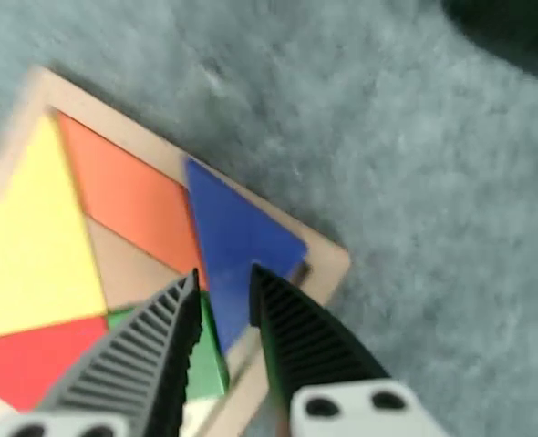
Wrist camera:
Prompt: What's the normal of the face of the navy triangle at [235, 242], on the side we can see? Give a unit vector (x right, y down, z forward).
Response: [-0.02, 0.27, -0.96]

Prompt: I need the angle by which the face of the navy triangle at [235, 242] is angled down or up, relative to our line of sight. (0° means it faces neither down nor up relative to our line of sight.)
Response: 19 degrees down.

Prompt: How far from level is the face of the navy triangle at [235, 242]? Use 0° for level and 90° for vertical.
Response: 10 degrees.

